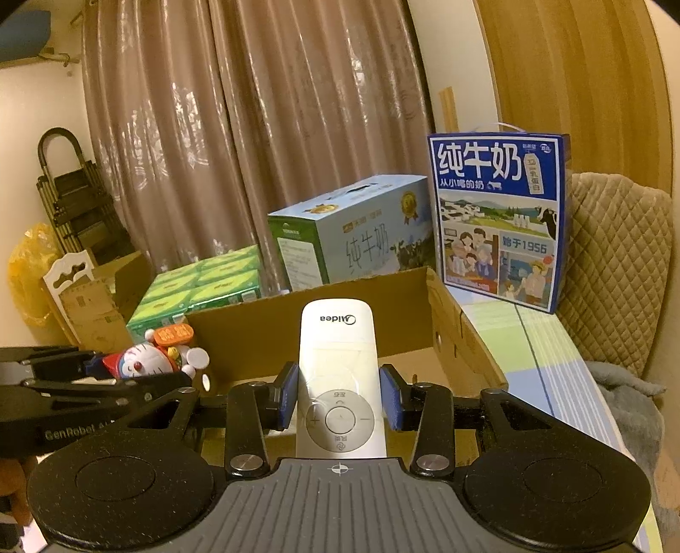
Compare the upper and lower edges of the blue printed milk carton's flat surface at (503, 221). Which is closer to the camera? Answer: upper
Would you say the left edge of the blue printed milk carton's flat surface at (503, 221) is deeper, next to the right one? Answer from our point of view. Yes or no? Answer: yes
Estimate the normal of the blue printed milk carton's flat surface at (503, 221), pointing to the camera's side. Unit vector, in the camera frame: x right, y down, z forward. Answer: [-0.73, 0.42, -0.55]
